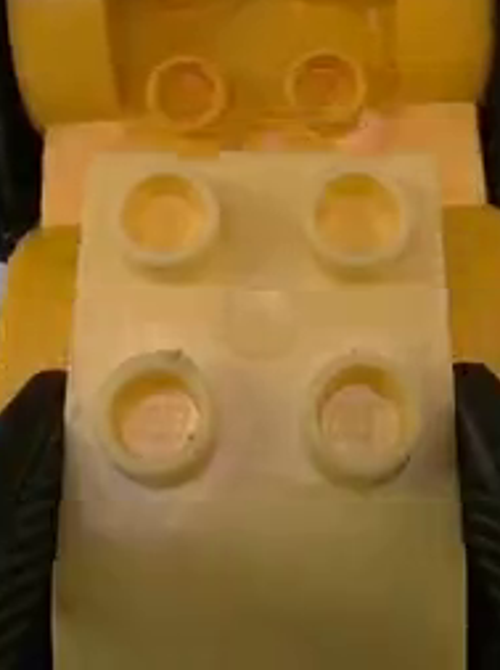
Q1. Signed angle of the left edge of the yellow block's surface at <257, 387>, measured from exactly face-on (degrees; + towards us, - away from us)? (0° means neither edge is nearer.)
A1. -1

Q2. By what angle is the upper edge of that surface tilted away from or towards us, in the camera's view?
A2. away from us by 10 degrees

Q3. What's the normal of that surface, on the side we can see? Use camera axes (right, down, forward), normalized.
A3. [-0.03, -0.22, -0.97]

